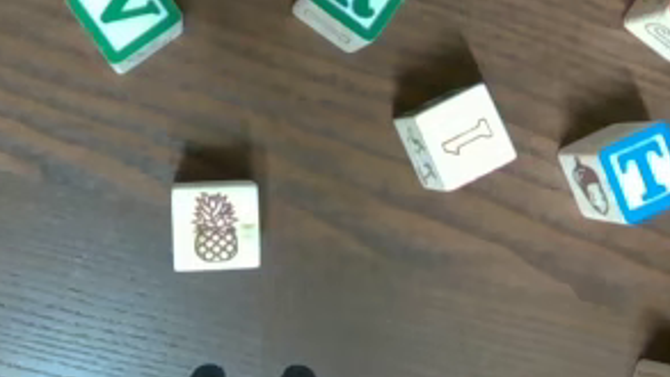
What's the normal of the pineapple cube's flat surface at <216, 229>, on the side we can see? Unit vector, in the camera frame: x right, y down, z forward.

(0.19, 0.07, -0.98)

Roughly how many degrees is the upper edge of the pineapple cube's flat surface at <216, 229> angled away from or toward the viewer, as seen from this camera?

7° toward the viewer

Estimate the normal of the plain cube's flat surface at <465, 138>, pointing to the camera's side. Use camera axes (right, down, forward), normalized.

(0.17, 0.06, -0.98)

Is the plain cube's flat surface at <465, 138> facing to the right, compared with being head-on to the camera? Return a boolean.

True

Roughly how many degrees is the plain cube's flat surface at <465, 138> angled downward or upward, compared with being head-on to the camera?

0°

